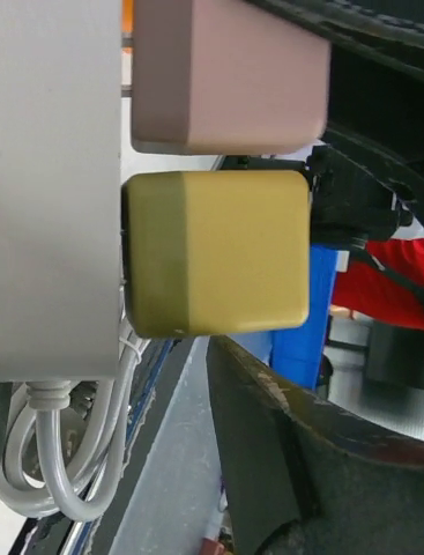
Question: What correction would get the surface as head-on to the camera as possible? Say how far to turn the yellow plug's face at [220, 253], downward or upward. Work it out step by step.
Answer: Normal (right, down, forward): [0.29, 0.05, -0.96]
Result: 0 degrees

